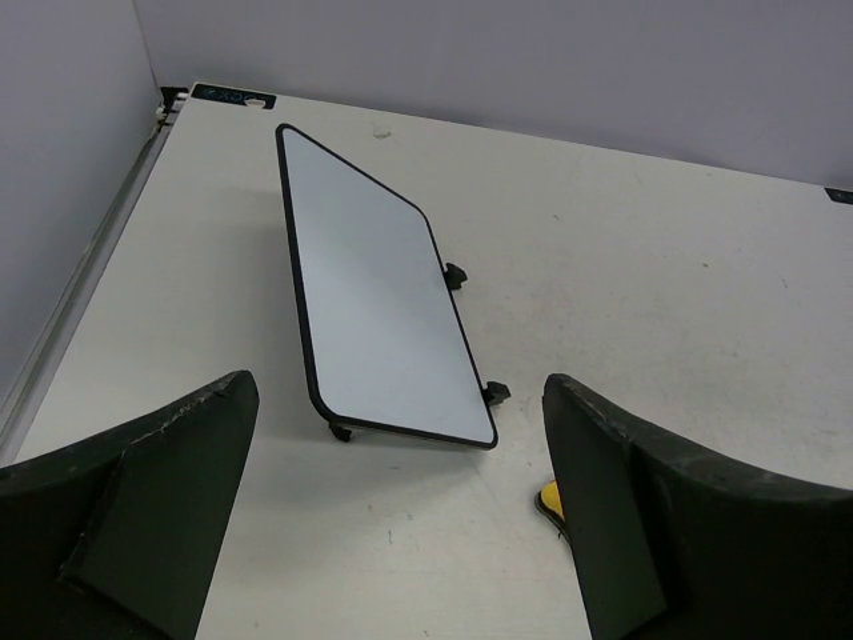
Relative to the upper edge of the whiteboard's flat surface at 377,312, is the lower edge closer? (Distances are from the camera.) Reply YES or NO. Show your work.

Normal (right, down, forward): (0.73, -0.50, -0.46)
Result: YES

